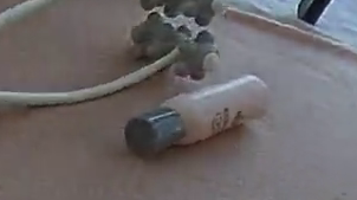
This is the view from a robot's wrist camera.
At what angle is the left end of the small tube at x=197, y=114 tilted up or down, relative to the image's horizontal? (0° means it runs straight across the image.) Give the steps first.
Ends: left x=126, y=142; right x=269, y=90
Result: 20° down
